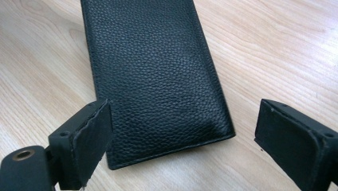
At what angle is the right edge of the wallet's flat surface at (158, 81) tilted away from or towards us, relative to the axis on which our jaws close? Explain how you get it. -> Normal (right, down, forward): [0.11, -0.34, -0.93]
Line between the fingertips: [1.00, 0.01, 0.01]
Result: away by 6°
